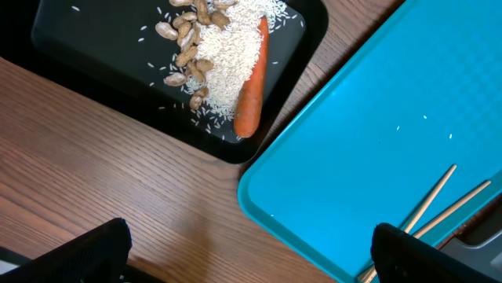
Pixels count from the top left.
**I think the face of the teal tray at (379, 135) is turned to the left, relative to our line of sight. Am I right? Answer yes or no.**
No

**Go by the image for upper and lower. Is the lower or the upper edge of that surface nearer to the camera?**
Upper

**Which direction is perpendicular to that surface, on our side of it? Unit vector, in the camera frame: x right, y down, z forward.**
x=0.09, y=0.32, z=-0.94

